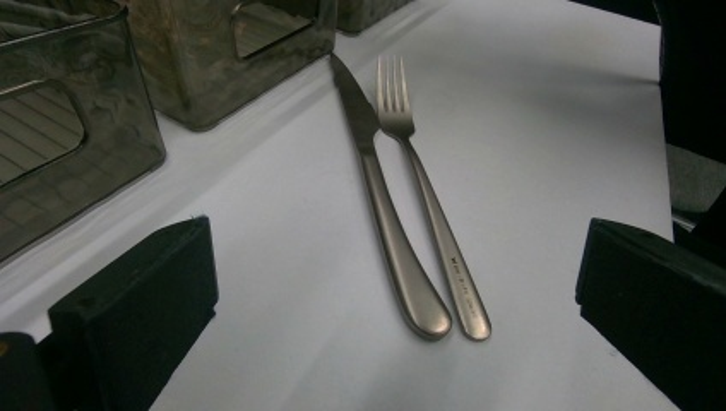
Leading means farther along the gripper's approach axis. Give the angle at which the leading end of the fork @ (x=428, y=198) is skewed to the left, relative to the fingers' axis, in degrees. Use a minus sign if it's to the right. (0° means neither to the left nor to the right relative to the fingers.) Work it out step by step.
Ends: upper (x=376, y=60); lower (x=482, y=340)
Axis, lower to upper (right, down, forward): (-0.17, -0.75, 0.64)
Fingers: (0.00, -0.30, 0.95)
Result: 11
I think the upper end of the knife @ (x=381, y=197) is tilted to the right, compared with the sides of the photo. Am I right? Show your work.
Ends: upper (x=337, y=51); lower (x=425, y=343)
Result: no
